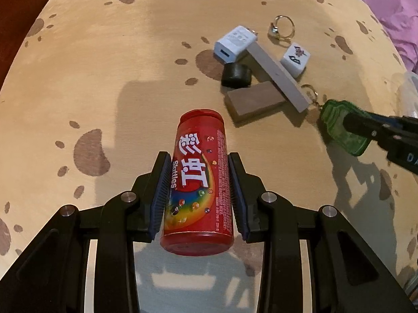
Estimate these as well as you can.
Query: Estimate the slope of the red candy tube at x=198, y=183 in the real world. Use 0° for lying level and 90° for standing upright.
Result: 24 degrees.
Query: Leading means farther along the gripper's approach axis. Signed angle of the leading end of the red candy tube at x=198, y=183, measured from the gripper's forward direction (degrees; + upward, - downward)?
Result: 24
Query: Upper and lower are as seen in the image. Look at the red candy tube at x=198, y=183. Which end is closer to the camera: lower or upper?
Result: The lower end.
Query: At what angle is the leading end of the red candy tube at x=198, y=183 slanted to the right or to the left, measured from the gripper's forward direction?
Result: To the right by 2 degrees.
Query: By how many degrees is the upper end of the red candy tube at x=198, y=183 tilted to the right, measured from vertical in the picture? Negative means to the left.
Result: 2
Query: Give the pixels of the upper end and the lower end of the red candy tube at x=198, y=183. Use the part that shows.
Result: x=200, y=109 and x=196, y=256
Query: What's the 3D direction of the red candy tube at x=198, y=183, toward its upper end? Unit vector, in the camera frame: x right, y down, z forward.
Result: x=-0.01, y=-0.81, z=0.59
